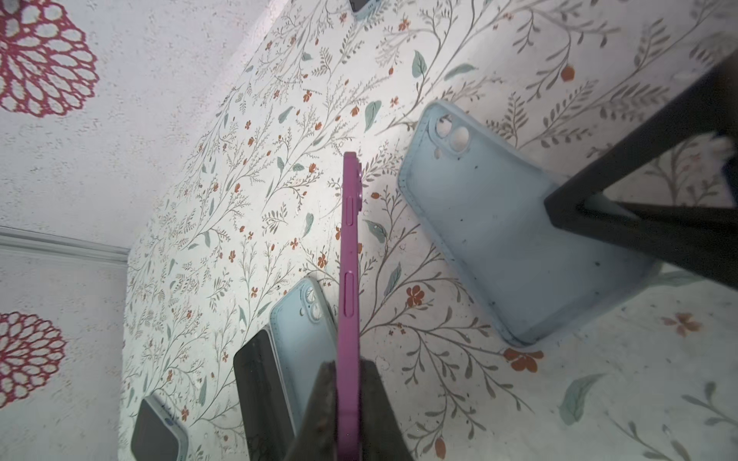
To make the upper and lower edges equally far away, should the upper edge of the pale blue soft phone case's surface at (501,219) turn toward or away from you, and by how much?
turn it toward me by 9 degrees

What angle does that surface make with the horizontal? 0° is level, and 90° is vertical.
8 degrees

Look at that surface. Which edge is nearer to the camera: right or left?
right

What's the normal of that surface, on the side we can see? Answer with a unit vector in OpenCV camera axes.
[-0.59, -0.12, -0.80]

